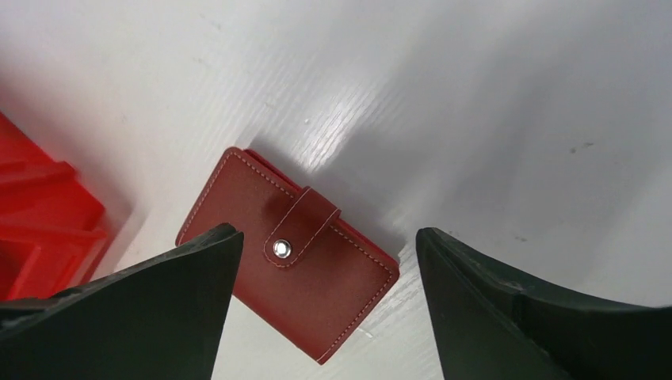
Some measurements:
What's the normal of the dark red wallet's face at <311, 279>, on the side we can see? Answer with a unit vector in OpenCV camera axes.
x=-0.24, y=0.20, z=-0.95
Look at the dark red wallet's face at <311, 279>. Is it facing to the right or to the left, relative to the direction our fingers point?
left
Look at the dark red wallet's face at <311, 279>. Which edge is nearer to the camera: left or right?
right
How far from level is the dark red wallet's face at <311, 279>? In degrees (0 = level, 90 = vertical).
1°
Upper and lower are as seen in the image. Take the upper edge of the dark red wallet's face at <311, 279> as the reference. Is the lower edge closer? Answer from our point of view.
nope
